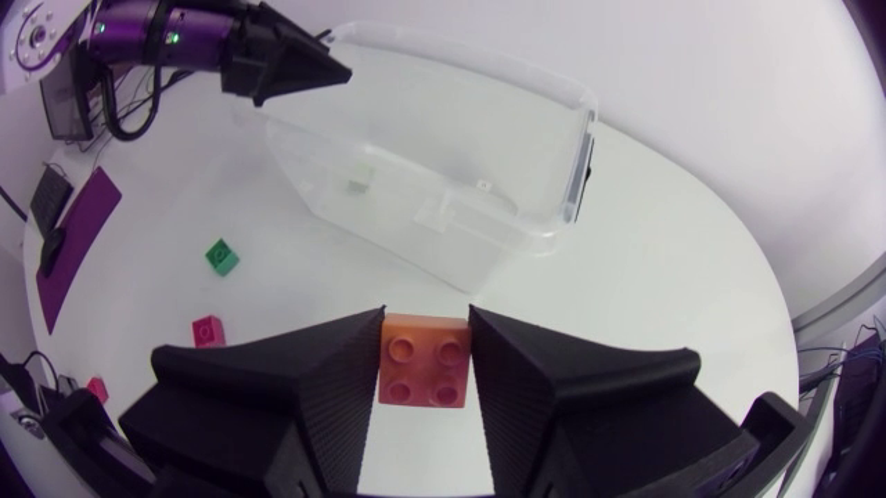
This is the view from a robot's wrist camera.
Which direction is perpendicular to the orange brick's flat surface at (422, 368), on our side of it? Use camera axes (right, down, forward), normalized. (0.07, 0.02, -1.00)
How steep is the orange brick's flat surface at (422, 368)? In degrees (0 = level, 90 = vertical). 28 degrees.
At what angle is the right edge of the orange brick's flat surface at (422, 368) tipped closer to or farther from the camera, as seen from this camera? 0 degrees.
